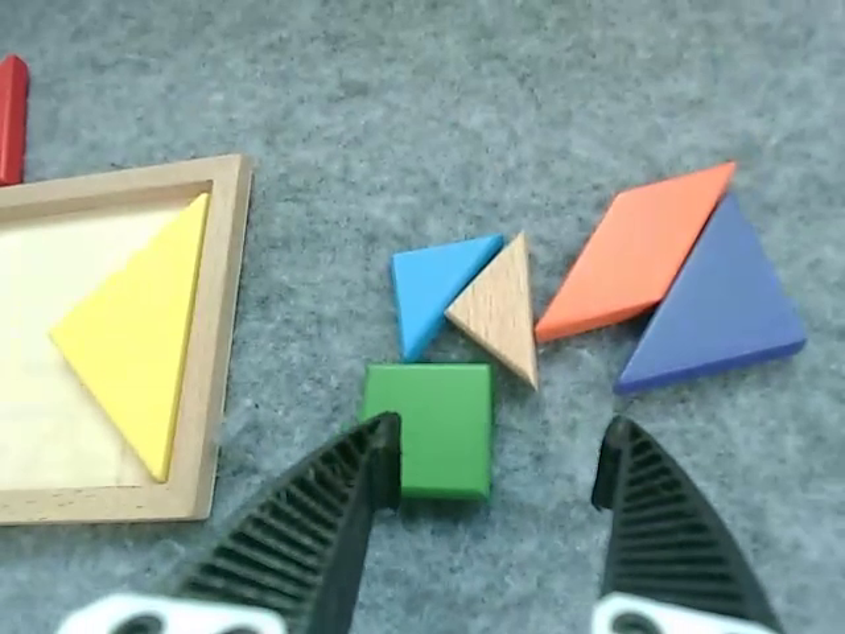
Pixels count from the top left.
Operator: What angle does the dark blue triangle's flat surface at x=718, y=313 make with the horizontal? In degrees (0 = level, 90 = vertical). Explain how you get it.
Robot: Normal (right, down, forward): [-0.24, -0.41, -0.88]
Up: [-0.22, -0.39, -0.89]
Result: 2 deg
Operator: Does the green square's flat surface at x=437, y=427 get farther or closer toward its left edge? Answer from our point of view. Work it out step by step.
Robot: Normal (right, down, forward): [-0.20, -0.42, -0.89]
Result: Farther
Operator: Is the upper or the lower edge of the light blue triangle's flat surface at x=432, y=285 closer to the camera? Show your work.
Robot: Normal (right, down, forward): [-0.19, -0.40, -0.90]
Result: Lower
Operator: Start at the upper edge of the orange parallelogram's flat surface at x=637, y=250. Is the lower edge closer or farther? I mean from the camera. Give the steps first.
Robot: Normal (right, down, forward): [-0.22, -0.39, -0.89]
Result: Closer
